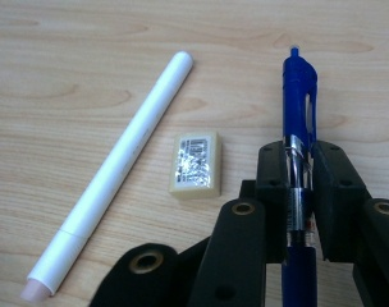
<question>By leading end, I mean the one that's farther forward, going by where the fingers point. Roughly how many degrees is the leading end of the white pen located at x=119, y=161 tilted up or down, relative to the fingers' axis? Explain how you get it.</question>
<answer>Ends: upper x=187, y=53; lower x=31, y=300
Axis, lower to upper (right, down, forward): [0.41, -0.85, 0.32]
Fingers: [0.25, -0.31, 0.92]
Result: up by 46 deg</answer>
